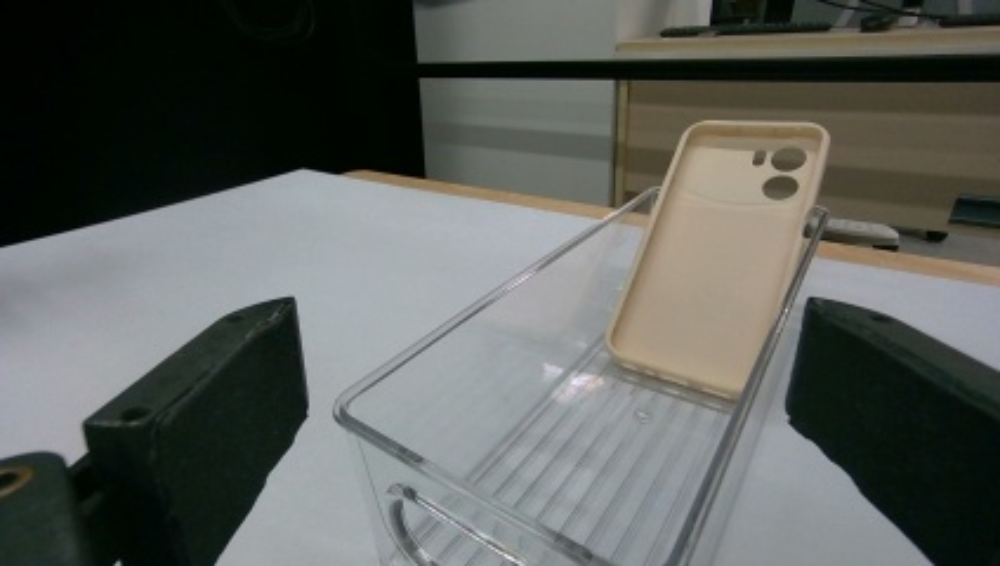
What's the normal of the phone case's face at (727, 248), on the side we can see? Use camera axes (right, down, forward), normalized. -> (-0.33, -0.53, -0.78)
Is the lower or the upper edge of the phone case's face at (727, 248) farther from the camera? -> the upper edge
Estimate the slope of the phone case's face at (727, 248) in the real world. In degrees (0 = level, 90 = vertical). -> 34 deg
